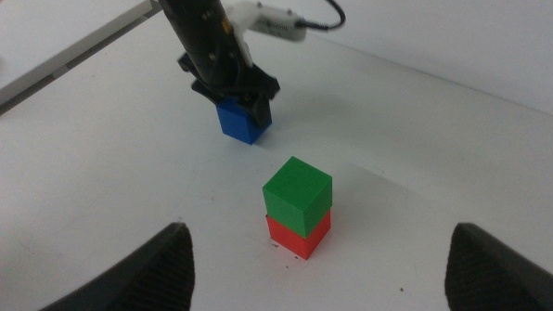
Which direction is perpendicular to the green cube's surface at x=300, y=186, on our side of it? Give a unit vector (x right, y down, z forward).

(-0.08, -0.62, -0.78)

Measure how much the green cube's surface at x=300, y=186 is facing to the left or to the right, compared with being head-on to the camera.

3° left

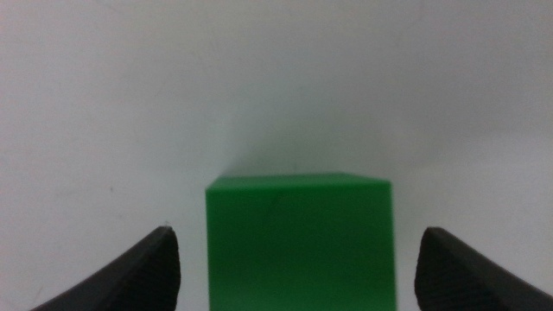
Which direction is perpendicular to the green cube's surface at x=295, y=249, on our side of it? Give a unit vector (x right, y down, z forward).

(0.10, -0.01, -0.99)

